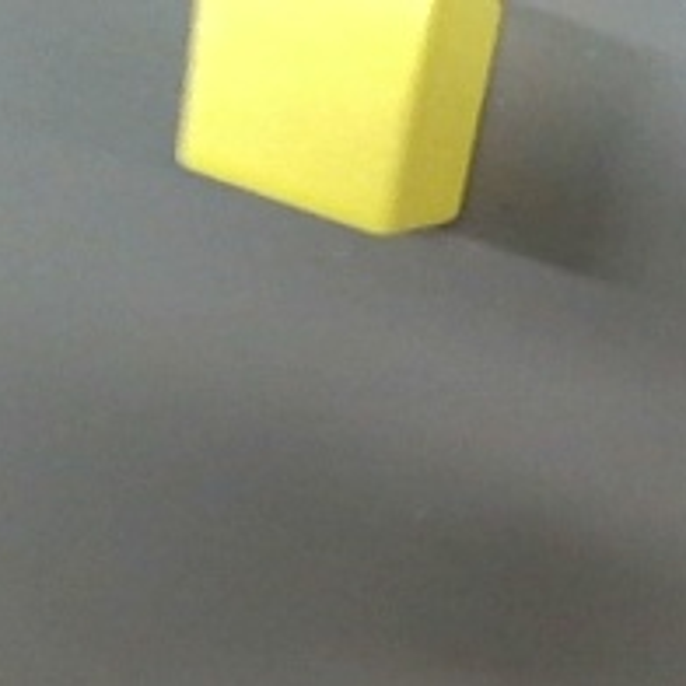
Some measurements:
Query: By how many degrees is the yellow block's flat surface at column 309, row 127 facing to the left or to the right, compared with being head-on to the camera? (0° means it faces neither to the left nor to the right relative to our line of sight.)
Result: left by 25 degrees
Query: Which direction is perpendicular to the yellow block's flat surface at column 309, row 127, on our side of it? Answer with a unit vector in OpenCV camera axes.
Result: x=-0.40, y=0.07, z=-0.91
